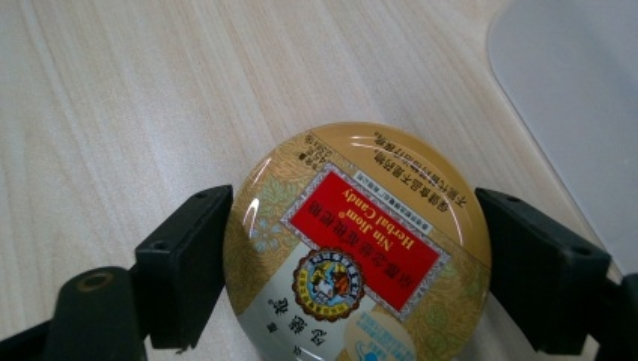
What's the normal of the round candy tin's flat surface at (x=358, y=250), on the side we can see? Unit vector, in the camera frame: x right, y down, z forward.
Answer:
(0.00, -0.21, -0.98)
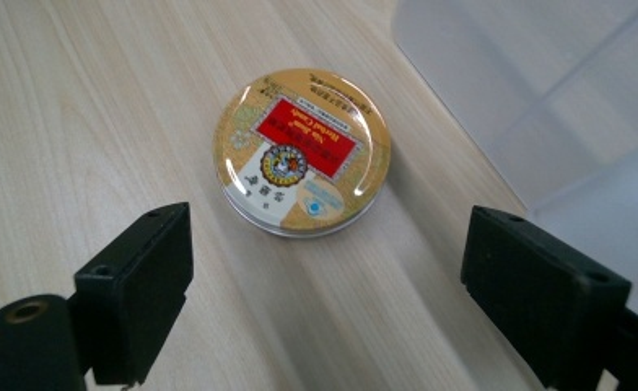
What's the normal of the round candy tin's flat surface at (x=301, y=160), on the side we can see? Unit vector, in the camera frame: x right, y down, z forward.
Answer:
(0.07, -0.31, -0.95)
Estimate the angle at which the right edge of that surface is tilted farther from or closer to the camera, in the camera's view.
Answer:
1 deg farther from the camera
